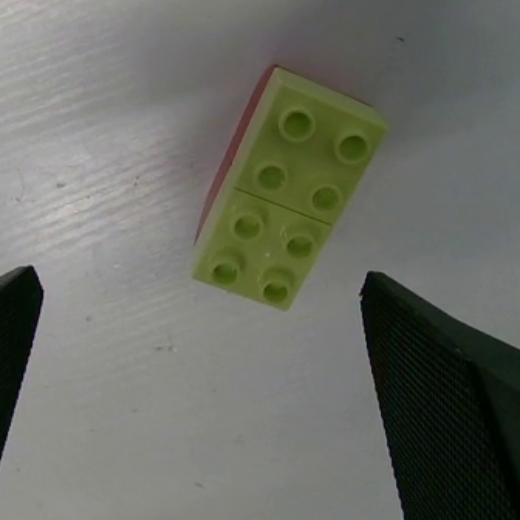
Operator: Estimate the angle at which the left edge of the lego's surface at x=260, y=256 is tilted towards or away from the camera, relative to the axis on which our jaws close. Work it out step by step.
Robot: Normal (right, down, forward): [0.01, 0.53, -0.85]
Line between the fingertips: [1.00, 0.01, 0.05]
Result: 2 degrees away from the camera
